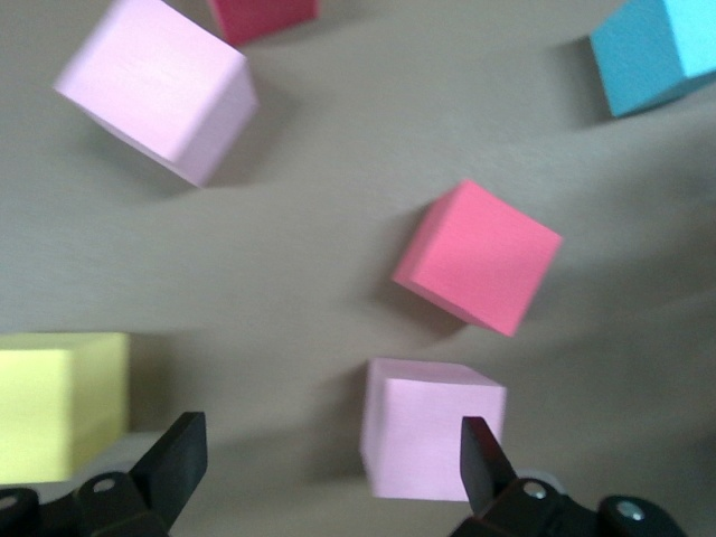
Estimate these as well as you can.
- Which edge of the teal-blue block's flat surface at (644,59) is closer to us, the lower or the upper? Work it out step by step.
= Normal (right, down, forward): (-0.95, 0.30, -0.11)
Result: upper
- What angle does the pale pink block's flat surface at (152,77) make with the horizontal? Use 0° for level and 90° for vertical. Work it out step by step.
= Normal (right, down, forward): (0.12, -0.02, -0.99)
Up: (0.10, -0.03, -0.99)
Result: 1 degree
